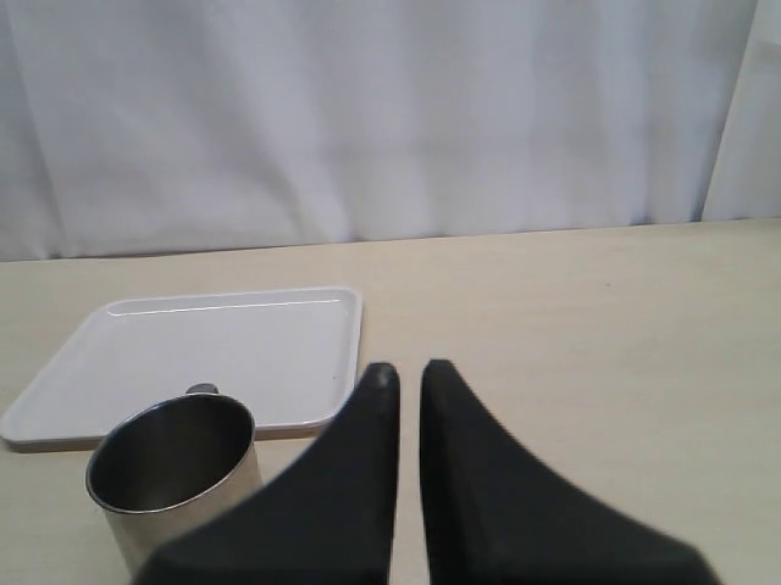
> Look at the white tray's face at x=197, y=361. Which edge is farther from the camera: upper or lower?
upper
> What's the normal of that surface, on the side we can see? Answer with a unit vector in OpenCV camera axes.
x=-0.07, y=-0.87, z=-0.49
